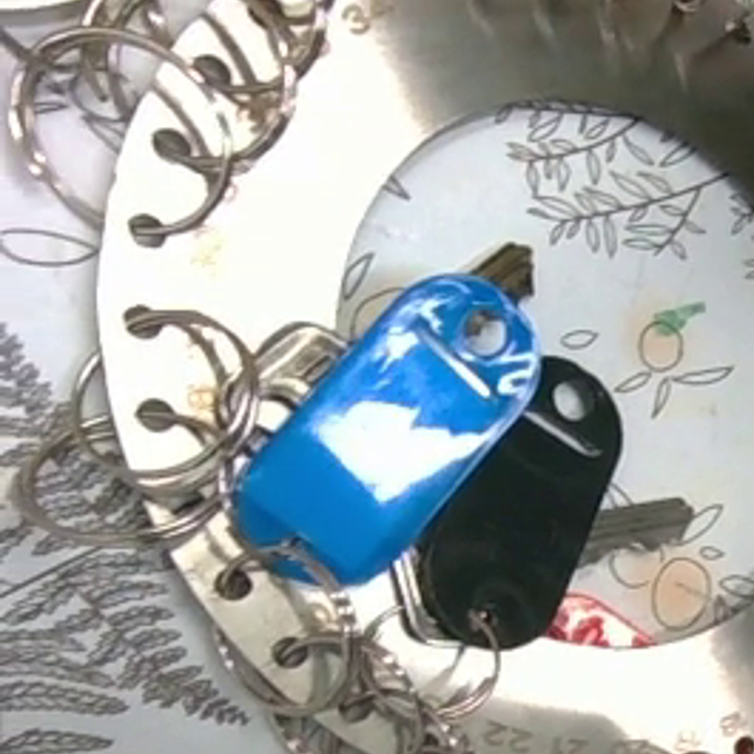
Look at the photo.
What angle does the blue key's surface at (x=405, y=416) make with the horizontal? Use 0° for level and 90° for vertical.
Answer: 3 degrees
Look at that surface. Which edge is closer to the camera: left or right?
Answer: left
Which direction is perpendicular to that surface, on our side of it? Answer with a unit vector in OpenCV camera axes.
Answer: (0.21, -0.11, -0.97)
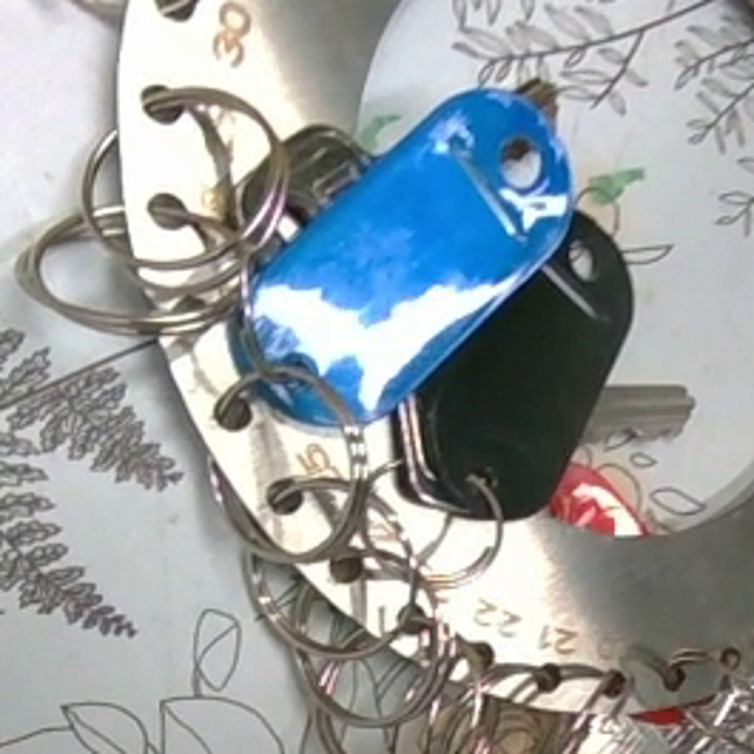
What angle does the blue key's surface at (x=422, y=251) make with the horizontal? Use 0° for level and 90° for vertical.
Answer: 6 degrees
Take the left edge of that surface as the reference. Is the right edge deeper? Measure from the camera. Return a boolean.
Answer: true
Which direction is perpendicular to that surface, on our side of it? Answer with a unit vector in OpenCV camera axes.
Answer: (0.28, -0.05, -0.96)
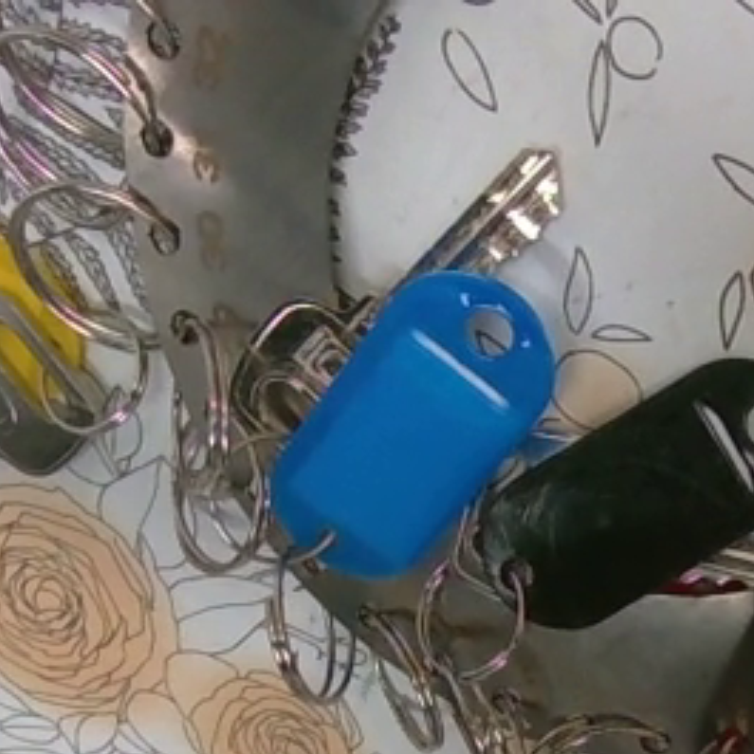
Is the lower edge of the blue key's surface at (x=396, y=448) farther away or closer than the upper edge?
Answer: farther away
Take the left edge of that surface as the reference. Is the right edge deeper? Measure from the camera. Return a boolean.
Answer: false
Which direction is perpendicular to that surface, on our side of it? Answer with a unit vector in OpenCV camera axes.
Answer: (-0.40, 0.26, -0.88)
